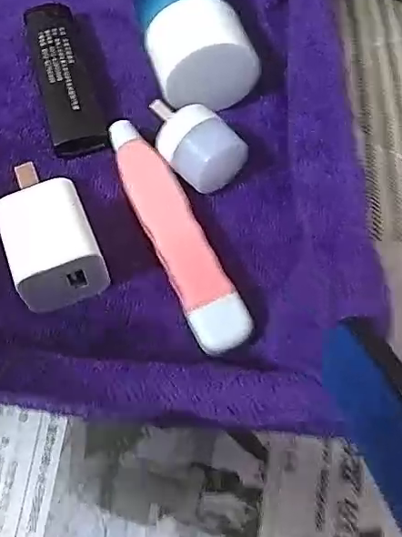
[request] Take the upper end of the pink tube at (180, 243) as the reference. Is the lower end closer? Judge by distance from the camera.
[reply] yes
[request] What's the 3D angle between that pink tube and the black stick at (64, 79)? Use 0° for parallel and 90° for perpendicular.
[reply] 7°
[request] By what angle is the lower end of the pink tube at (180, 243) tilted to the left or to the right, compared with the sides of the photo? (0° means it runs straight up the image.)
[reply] 27° to the right
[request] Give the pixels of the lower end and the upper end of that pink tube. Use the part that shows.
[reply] (233, 348) and (126, 137)
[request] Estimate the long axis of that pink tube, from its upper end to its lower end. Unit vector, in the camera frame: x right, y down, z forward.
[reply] (0.42, 0.83, -0.37)
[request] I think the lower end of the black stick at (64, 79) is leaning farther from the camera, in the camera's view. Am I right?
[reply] no
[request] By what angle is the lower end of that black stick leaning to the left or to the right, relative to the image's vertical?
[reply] 16° to the right
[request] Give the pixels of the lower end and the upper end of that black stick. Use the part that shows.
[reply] (85, 154) and (42, 4)
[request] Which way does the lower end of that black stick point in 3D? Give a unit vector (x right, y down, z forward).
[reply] (0.32, 0.88, -0.35)
